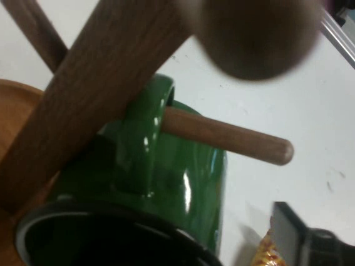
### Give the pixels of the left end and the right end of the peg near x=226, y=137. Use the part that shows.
x=164, y=118 and x=292, y=157

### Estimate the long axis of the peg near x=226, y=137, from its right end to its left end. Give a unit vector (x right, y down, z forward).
x=-0.93, y=-0.29, z=0.20

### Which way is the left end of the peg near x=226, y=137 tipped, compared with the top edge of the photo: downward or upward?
Up.

